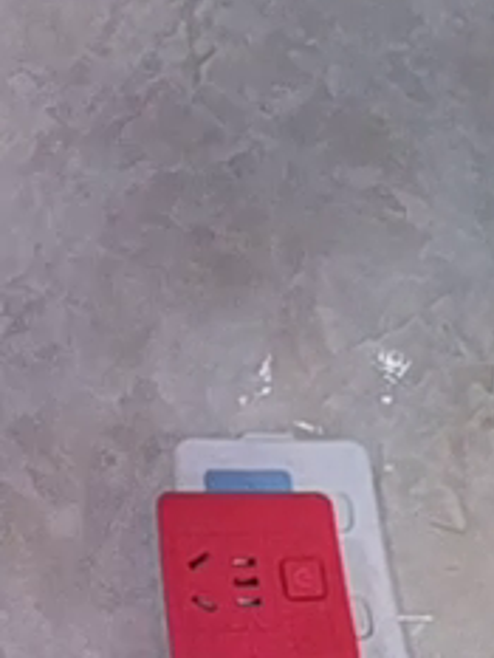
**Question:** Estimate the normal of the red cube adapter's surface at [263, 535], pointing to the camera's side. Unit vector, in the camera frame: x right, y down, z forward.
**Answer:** (-0.03, -0.48, -0.88)

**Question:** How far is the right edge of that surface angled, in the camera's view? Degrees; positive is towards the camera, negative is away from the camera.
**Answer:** 3

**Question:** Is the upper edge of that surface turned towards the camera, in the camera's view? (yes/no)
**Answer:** no

